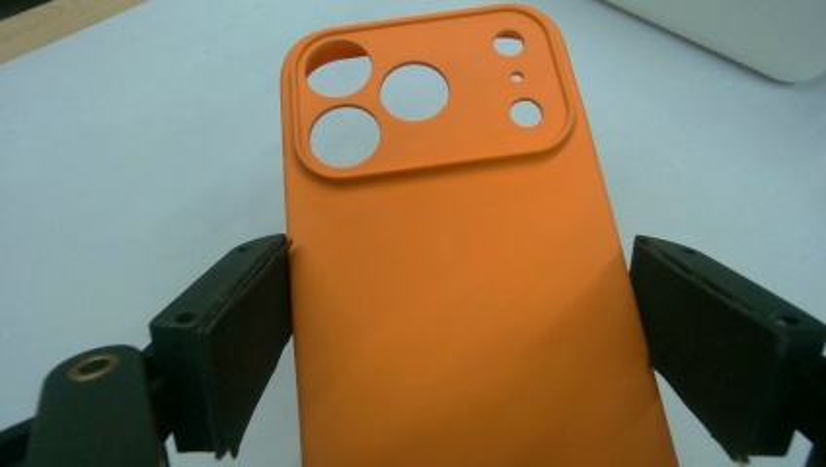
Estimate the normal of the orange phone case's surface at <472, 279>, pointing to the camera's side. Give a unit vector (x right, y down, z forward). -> x=-0.03, y=-0.25, z=-0.97
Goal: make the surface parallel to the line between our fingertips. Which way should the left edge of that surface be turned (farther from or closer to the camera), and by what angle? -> turn it closer to the camera by 1 deg
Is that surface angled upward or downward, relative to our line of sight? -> up
